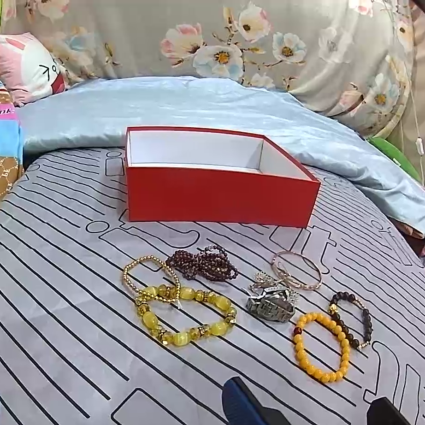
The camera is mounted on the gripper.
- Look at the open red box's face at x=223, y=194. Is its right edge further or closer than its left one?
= further
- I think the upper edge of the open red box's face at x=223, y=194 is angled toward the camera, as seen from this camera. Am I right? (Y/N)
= Y
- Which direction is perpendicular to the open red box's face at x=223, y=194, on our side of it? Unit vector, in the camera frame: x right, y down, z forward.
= (0.20, 0.54, -0.82)
